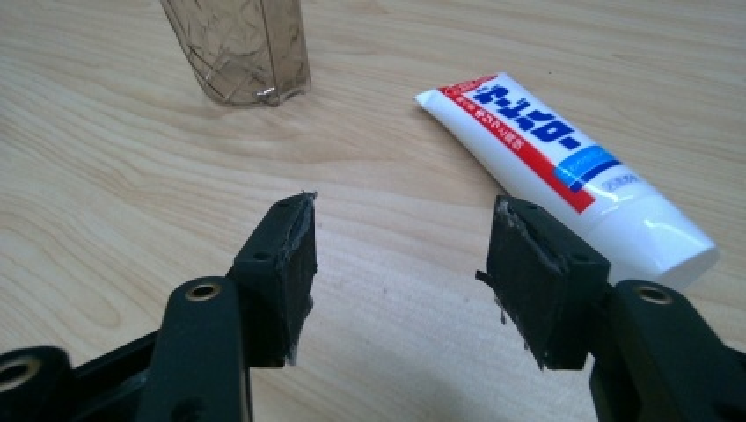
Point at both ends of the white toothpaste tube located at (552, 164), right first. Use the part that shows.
(700, 276) and (432, 73)

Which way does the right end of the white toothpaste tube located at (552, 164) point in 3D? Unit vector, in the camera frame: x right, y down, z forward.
[0.36, 0.61, -0.70]

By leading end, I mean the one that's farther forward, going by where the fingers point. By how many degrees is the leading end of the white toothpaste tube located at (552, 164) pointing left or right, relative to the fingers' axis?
Left by 23 deg

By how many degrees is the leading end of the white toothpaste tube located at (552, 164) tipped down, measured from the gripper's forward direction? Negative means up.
-23

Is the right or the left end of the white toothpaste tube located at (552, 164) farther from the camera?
The left end

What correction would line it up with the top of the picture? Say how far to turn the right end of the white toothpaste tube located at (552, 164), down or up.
Turn it up by 37 deg

